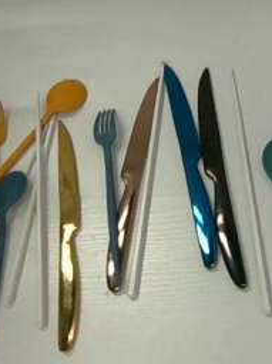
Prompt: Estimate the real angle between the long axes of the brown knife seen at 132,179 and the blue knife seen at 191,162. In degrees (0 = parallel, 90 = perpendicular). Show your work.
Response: Ends: upper 151,77; lower 112,291
Axis, lower to upper (right, down, forward): [0.17, -0.92, 0.35]
Other ends: upper 170,65; lower 214,267
Other axis, lower to upper: [-0.13, -0.90, 0.42]
Result: 18°

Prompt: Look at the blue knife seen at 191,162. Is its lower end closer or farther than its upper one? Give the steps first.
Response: Ends: lower 214,267; upper 170,65
Axis, upper to lower (right, down, forward): [0.13, 0.90, -0.42]
Result: closer

